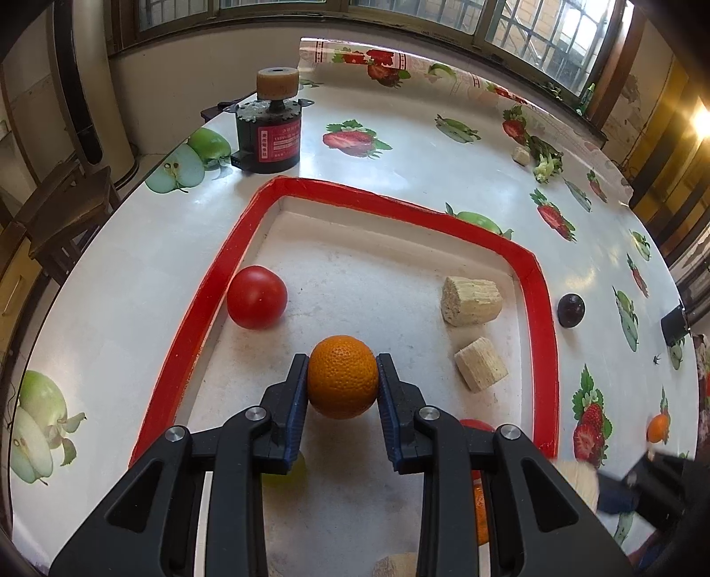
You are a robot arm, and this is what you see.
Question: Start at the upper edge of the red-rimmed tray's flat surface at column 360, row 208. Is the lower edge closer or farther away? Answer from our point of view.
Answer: Closer.

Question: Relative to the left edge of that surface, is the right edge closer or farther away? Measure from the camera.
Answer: Farther away.

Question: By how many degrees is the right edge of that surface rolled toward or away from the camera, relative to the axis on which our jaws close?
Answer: Away from the camera by 7 degrees.

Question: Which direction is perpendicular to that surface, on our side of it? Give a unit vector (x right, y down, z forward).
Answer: x=0.18, y=-0.53, z=-0.83

